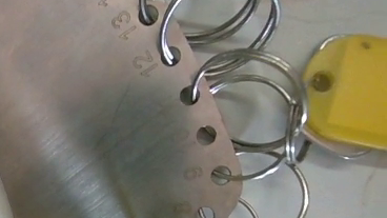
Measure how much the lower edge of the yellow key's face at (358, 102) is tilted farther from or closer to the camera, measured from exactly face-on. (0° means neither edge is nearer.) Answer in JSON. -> {"direction": "closer", "degrees": 6}
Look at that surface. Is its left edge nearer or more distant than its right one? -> nearer
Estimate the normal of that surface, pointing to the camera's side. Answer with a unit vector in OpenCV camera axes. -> x=0.20, y=-0.10, z=-0.97
